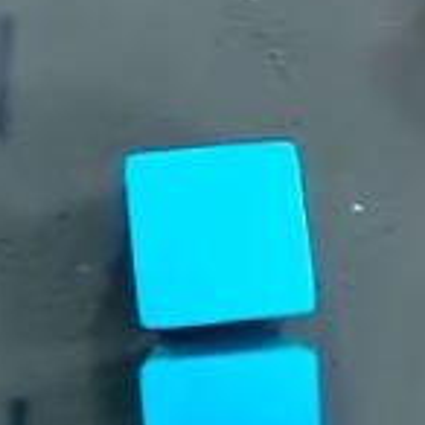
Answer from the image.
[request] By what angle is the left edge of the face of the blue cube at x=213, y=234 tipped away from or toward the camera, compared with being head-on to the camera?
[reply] 1 degree toward
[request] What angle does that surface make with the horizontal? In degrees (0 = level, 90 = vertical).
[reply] 0 degrees
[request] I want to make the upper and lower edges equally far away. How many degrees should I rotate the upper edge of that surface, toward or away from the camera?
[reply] turn it 6 degrees toward the camera
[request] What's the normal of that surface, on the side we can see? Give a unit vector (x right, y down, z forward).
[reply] (0.02, -0.14, -0.99)
